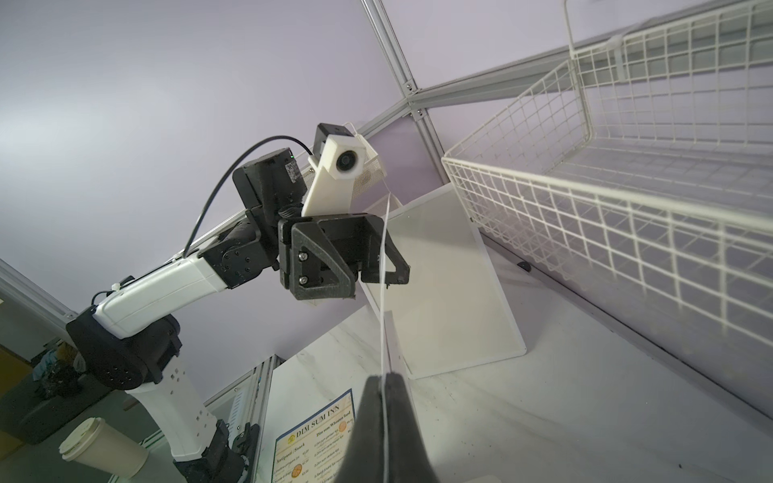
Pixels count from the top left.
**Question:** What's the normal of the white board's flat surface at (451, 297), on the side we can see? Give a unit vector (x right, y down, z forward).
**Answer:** [-0.24, 0.34, -0.91]

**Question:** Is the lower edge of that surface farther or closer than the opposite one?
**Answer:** farther

